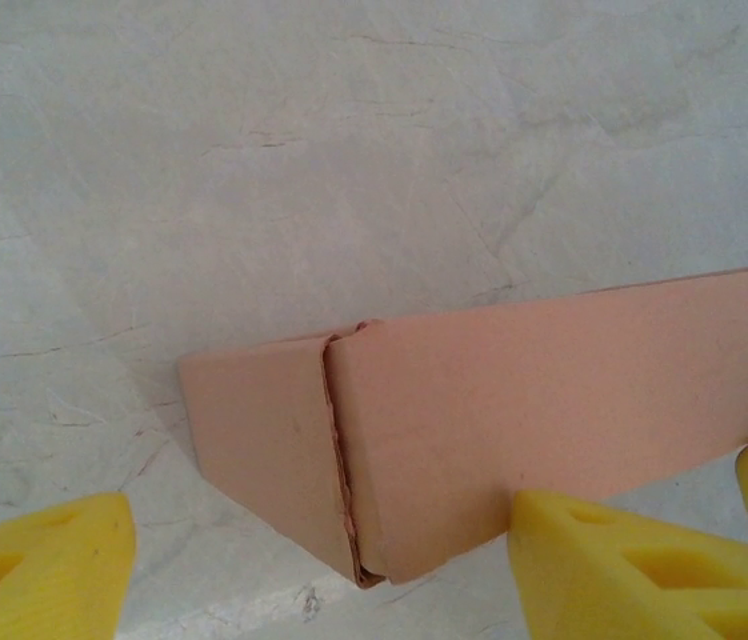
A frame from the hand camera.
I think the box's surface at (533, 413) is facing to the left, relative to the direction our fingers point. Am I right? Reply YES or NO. NO
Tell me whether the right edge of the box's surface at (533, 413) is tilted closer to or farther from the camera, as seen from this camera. farther
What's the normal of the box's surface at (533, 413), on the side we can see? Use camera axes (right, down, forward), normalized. [0.53, -0.07, -0.85]
